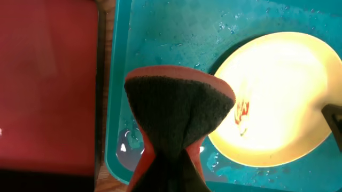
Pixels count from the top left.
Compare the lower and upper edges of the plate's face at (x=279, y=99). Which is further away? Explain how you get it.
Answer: Normal (right, down, forward): [0.00, 0.31, -0.95]
Result: The lower edge.
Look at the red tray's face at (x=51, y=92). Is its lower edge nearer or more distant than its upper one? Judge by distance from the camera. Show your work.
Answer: Normal (right, down, forward): [0.01, 0.29, -0.96]
Result: More distant.
